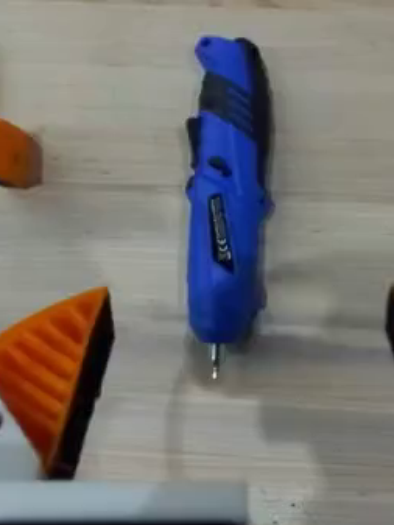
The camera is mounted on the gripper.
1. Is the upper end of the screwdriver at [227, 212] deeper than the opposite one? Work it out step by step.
Ends: upper [235, 37]; lower [219, 377]
Axis, lower to upper (right, down, forward): x=0.05, y=-1.00, z=0.08
Result: yes
